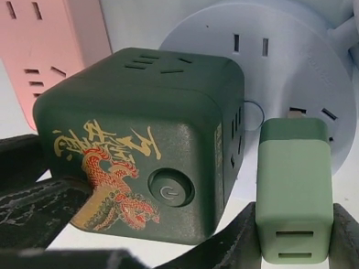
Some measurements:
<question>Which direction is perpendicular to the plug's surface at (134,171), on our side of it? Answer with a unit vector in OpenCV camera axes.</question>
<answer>[-0.35, 0.48, -0.80]</answer>
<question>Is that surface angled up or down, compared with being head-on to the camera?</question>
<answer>down</answer>
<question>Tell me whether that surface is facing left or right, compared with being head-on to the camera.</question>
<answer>left</answer>
